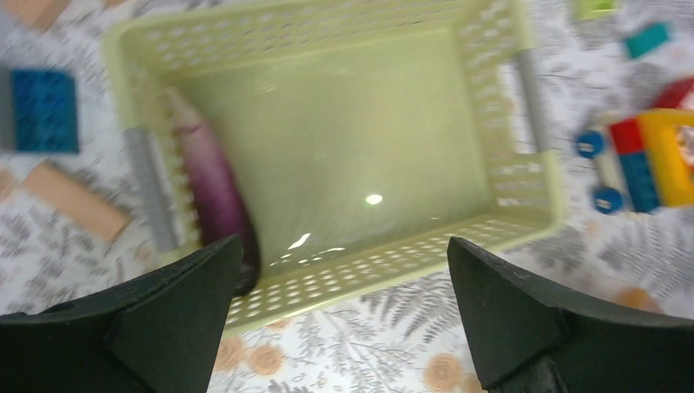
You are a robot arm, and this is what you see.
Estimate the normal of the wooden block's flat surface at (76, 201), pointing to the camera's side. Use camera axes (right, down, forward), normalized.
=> (0.20, 0.00, -0.98)
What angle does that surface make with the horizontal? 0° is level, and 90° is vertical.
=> 1°.
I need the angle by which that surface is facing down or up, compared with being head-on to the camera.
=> 1° down.
